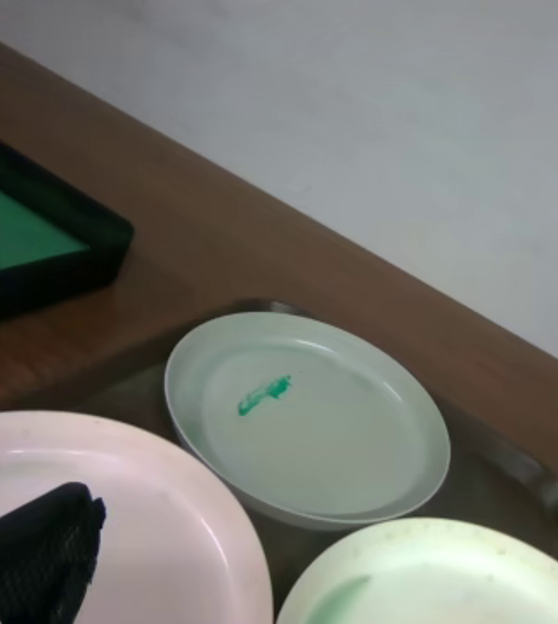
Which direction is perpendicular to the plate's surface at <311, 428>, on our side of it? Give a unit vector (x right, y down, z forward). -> (0.31, -0.80, -0.52)
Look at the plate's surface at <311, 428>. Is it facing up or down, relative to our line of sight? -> up
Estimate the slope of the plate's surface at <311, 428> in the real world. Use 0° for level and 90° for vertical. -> 2°
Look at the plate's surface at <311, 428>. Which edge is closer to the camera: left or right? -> left
